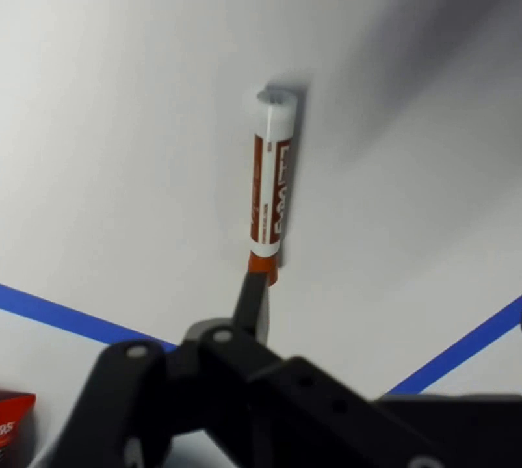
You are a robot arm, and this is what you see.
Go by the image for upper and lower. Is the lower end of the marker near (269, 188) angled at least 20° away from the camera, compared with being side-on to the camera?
Yes.
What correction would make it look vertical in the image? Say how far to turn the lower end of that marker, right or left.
Turn it right by 5°.
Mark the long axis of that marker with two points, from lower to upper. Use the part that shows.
(261, 284) and (277, 89)
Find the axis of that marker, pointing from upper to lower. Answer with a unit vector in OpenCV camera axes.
x=-0.05, y=0.74, z=0.67
